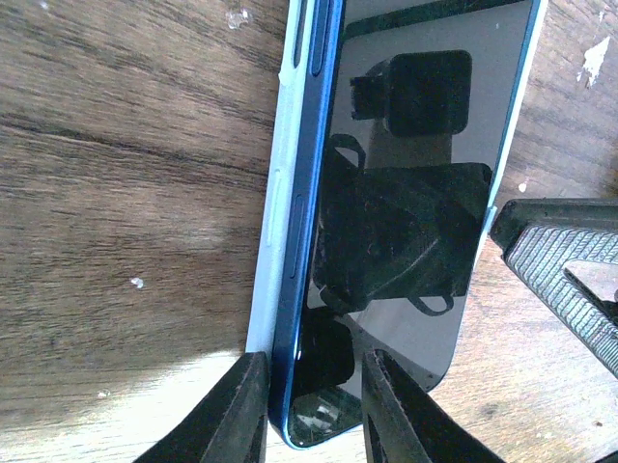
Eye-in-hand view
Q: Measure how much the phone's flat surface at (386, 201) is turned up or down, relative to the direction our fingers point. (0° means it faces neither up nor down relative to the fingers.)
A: Up by 8°
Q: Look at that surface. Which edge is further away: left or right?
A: Right
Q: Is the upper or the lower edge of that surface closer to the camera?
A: Upper
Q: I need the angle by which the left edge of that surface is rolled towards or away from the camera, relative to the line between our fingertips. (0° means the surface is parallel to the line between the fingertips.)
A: Towards by 33°
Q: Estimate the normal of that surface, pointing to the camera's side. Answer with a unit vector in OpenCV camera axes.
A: x=0.54, y=0.23, z=-0.81
